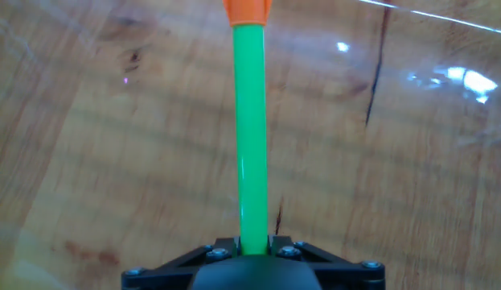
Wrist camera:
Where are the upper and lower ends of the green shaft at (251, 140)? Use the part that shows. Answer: (248, 25) and (255, 254)
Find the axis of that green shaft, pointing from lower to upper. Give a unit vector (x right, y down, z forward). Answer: x=-0.03, y=-1.00, z=-0.08
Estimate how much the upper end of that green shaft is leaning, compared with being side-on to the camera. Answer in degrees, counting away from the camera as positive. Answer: -4
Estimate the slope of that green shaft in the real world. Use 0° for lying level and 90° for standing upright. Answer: 17 degrees
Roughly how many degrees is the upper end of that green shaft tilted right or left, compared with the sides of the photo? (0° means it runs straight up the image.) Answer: left by 2 degrees
